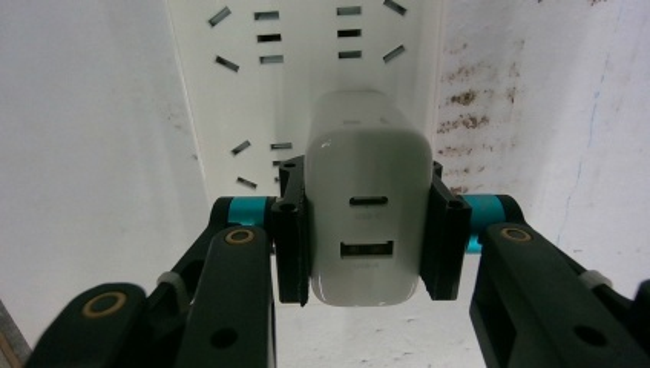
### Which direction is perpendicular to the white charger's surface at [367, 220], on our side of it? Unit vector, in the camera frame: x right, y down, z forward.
x=0.06, y=0.38, z=-0.92

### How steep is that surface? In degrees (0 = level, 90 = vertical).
2 degrees

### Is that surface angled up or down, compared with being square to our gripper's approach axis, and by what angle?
5 degrees down

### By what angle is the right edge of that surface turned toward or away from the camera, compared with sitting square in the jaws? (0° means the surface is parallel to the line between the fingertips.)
3 degrees away

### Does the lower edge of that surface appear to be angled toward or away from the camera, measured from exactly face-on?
away

